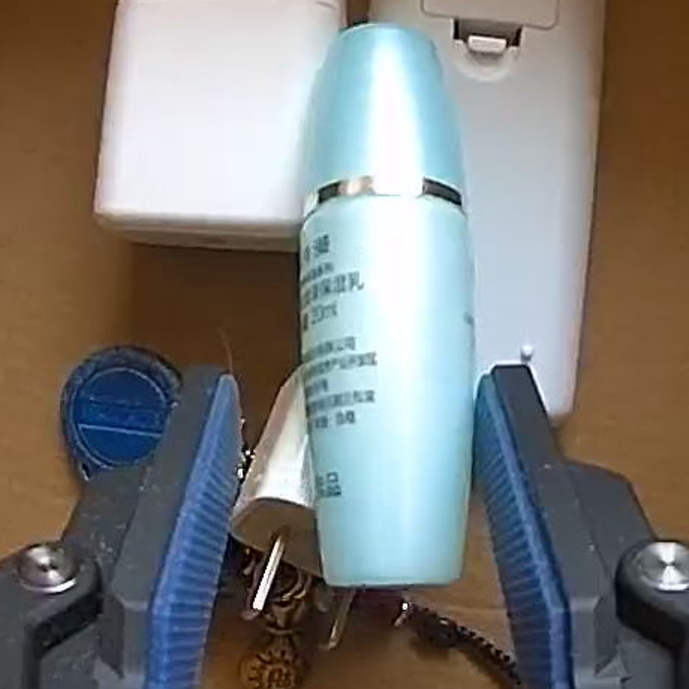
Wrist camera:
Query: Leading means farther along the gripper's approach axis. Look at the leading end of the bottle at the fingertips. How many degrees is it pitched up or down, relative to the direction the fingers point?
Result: 51° up.
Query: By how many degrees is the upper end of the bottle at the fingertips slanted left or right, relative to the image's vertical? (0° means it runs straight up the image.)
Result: 0°.
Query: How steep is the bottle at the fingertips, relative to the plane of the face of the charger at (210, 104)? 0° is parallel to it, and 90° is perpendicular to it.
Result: 13°.
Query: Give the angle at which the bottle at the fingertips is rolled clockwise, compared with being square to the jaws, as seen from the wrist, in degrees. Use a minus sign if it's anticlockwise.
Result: 0
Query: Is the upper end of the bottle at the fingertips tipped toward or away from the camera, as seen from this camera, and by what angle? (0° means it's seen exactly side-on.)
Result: 17° away from the camera.
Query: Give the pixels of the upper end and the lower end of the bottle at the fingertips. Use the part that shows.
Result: (380, 21) and (384, 589)
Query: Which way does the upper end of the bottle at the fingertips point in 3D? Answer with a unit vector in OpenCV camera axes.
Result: x=0.01, y=-0.98, z=0.22
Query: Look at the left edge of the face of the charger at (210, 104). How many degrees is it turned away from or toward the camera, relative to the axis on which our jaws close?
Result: 3° away from the camera.
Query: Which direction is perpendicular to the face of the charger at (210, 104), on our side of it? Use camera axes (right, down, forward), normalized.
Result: x=-0.07, y=0.00, z=-1.00
